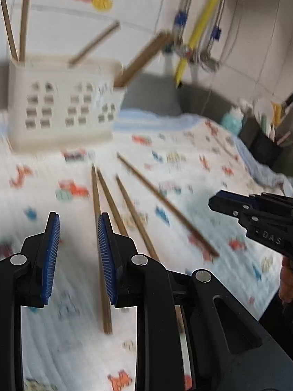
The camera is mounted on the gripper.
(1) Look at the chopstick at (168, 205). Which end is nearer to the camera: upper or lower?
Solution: Lower.
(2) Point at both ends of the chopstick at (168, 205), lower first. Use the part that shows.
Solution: (218, 257) and (116, 154)
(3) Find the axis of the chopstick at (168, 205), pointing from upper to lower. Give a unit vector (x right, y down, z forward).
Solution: (0.68, 0.68, -0.27)
